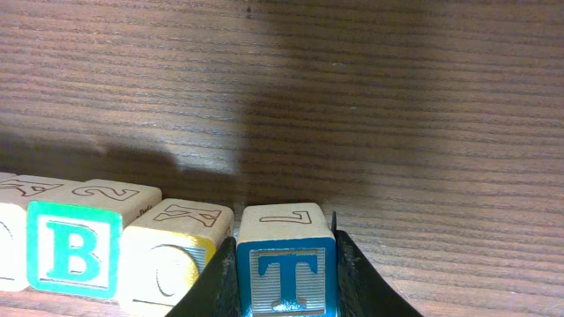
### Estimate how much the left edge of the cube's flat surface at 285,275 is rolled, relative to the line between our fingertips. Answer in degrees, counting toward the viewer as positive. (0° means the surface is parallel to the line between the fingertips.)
2

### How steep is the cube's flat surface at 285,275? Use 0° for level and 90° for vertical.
8 deg

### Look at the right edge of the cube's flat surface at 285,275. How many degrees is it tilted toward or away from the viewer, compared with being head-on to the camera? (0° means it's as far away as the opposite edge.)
away by 3 deg

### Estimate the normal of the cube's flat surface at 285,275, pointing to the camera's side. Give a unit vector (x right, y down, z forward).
[0.04, 0.02, -1.00]

